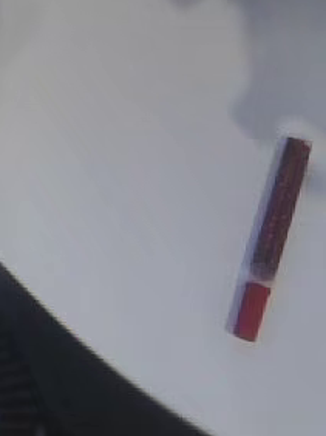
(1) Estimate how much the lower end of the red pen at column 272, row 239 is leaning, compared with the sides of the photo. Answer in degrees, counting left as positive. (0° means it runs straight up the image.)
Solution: 16
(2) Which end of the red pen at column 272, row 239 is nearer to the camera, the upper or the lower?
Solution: lower
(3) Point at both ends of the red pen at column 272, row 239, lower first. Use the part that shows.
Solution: column 243, row 339 and column 300, row 139
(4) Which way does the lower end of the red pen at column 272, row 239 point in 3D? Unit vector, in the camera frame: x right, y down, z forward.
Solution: [-0.30, 0.92, -0.25]
